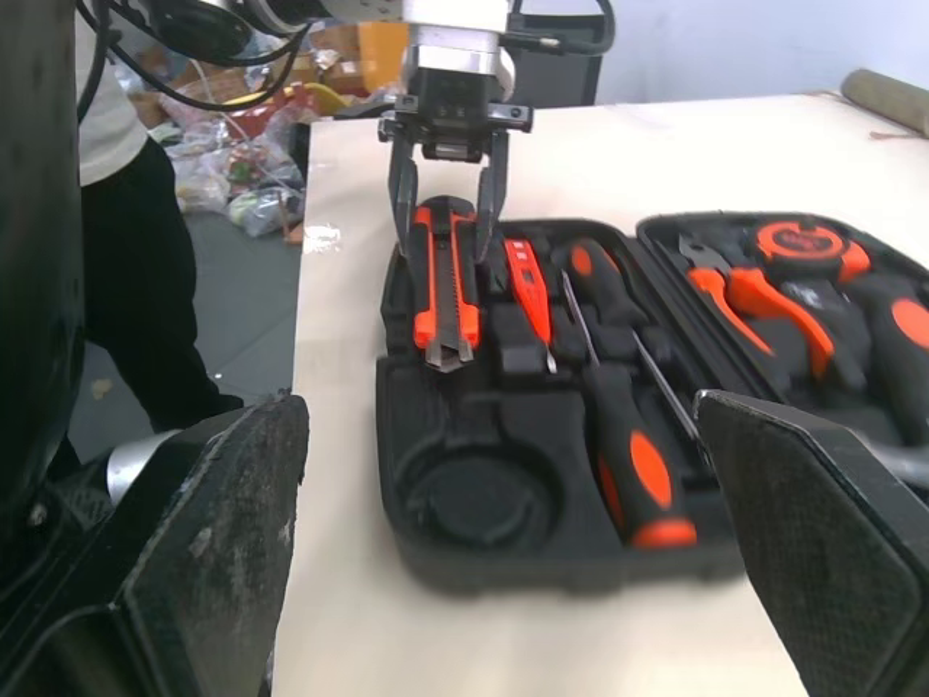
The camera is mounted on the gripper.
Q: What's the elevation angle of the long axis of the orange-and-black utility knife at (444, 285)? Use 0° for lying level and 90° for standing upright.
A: 3 deg
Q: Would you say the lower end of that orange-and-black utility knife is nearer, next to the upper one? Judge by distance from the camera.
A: yes
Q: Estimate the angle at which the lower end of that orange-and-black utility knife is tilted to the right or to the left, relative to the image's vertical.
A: 1 deg to the right
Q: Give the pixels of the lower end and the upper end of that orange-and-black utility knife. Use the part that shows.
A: (446, 371) and (442, 196)
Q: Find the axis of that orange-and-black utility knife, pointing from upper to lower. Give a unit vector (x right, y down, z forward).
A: (0.04, 0.62, -0.78)
